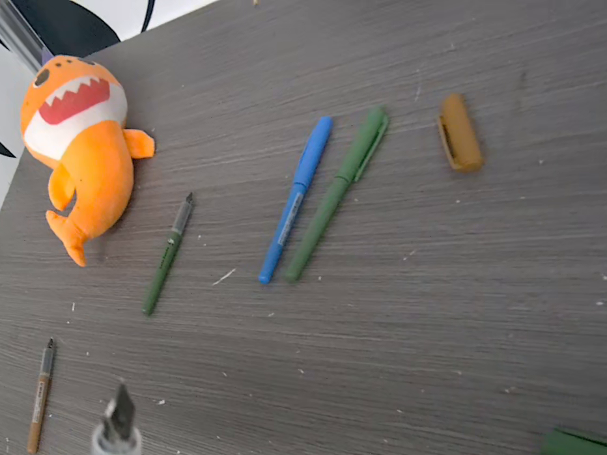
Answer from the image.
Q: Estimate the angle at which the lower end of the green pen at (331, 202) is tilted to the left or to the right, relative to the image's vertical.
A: To the left by 30°.
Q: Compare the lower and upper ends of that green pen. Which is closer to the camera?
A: The lower end.
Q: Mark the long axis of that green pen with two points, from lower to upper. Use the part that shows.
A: (287, 280) and (385, 108)
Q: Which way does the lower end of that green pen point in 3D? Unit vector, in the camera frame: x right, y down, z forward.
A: (-0.46, 0.80, -0.39)
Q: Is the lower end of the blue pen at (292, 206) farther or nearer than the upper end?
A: Nearer.
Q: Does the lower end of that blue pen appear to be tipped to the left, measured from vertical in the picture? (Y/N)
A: Y
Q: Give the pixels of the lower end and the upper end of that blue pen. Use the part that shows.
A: (263, 283) and (326, 115)
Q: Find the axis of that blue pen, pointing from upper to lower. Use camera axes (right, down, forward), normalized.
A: (-0.29, 0.83, -0.47)
